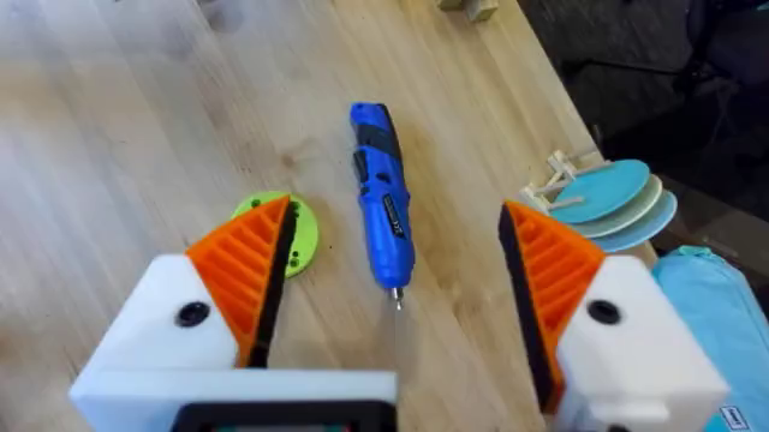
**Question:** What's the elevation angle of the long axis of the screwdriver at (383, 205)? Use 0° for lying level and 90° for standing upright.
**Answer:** 3 degrees

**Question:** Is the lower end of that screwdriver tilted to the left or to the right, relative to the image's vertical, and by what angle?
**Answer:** 8 degrees right

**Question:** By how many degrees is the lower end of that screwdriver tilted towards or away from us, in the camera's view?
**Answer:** 14 degrees towards

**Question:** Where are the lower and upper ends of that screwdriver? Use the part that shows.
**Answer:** (397, 309) and (369, 100)

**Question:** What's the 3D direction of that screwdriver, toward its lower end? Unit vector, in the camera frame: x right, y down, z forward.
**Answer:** [0.13, 0.97, -0.21]

